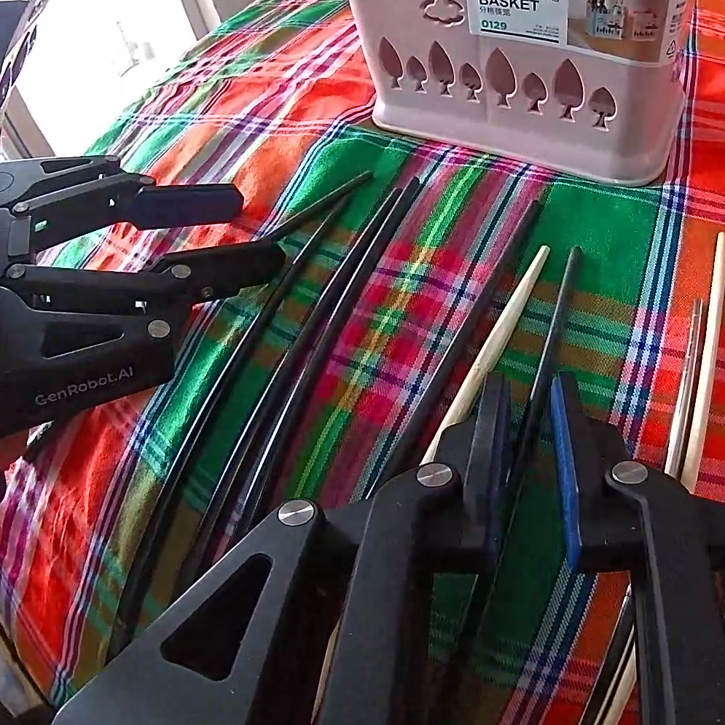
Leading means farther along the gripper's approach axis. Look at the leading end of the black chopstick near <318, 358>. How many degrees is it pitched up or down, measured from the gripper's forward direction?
up by 42 degrees
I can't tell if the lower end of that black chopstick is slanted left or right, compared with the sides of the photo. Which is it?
left
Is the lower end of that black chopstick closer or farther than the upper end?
closer
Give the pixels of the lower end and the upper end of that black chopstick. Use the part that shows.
<239, 542> and <418, 179>
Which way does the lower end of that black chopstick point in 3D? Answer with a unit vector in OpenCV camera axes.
(-0.43, 0.87, -0.23)
